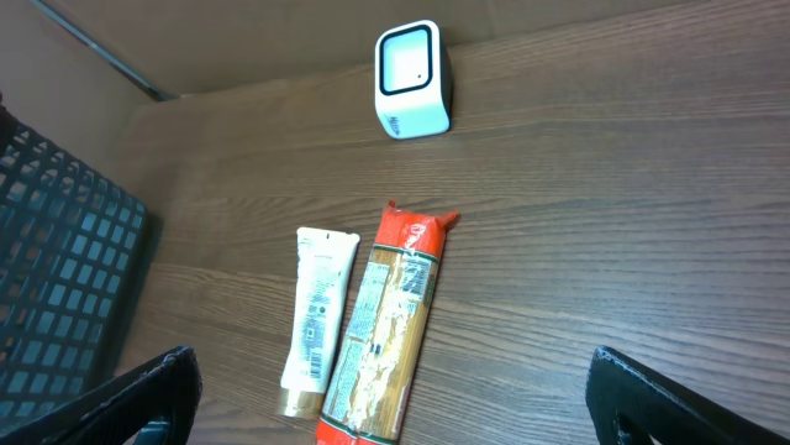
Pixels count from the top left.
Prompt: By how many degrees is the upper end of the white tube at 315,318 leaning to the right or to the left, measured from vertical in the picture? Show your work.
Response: Ends: upper 328,230; lower 302,417
Result: right by 8 deg

